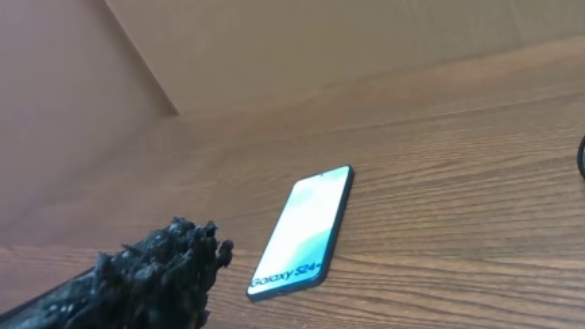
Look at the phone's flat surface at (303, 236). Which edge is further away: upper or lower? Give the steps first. Normal (right, down, forward): x=-0.50, y=-0.76, z=-0.41
Result: Upper.
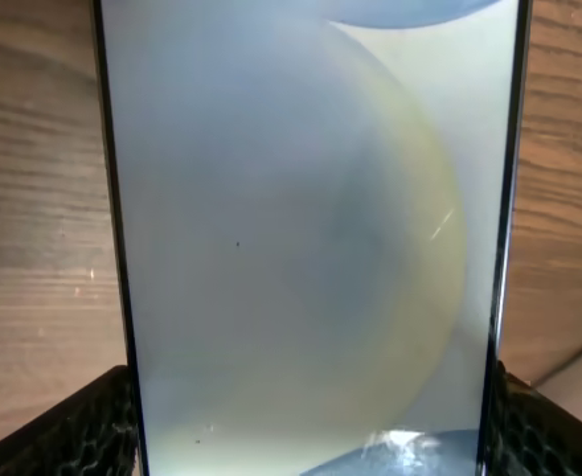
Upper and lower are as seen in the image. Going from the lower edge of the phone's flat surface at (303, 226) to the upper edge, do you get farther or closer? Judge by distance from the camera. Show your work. Normal (right, down, forward): x=-0.02, y=0.21, z=-0.98
Result: Closer.
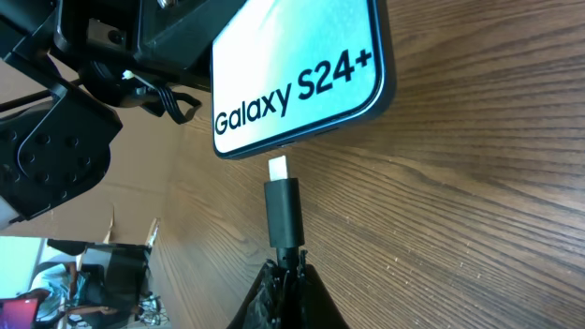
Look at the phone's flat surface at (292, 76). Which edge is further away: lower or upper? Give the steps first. Normal (right, down, forward): x=-0.68, y=-0.08, z=-0.73
Result: Upper.
